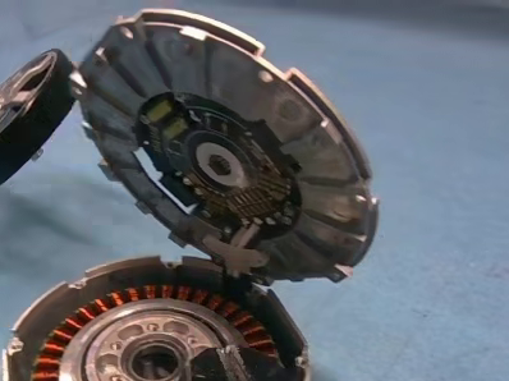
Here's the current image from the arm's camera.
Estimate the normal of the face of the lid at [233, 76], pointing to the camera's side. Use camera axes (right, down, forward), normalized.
(-0.48, 0.67, -0.57)

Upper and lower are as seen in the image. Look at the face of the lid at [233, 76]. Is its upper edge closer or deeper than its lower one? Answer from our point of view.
Closer.

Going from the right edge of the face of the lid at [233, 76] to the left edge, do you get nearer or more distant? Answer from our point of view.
More distant.

